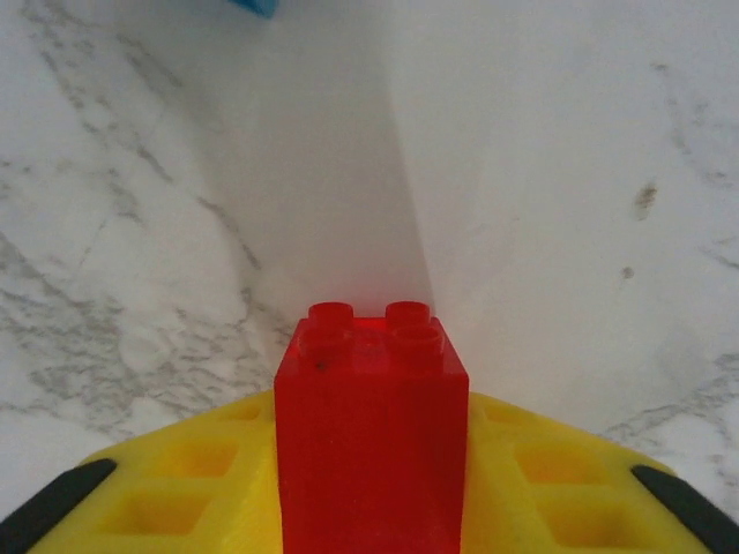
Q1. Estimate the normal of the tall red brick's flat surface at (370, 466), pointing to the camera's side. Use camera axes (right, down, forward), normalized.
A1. [0.04, 0.18, -0.98]

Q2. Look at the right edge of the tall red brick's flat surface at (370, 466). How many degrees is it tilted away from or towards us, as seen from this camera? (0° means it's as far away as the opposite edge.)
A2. 3 degrees away

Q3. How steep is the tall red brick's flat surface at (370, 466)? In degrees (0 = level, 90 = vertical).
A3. 2 degrees

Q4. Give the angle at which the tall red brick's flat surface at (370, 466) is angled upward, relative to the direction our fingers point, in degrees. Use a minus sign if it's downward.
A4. 20

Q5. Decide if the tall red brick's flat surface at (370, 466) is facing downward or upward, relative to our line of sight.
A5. down

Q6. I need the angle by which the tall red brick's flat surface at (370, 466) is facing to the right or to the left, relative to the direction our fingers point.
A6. 3 degrees right

